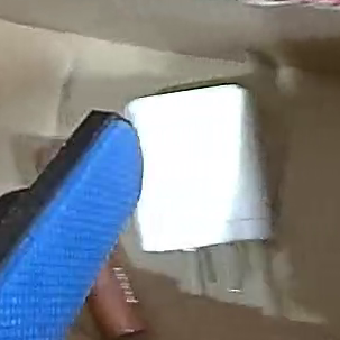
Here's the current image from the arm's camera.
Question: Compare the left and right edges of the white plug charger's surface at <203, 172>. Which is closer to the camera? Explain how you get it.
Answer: Normal (right, down, forward): [-0.38, -0.08, -0.92]
Result: the right edge

